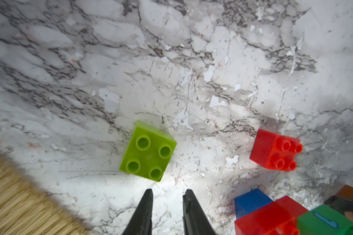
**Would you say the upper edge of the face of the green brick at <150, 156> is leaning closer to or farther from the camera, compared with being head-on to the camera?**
closer

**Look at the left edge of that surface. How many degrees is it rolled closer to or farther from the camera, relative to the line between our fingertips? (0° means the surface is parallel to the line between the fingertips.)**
13 degrees closer

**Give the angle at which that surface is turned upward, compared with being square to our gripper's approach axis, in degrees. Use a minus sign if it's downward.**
15

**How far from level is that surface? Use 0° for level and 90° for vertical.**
1 degree

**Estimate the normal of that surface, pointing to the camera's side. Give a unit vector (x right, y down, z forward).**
[0.30, 0.18, -0.94]

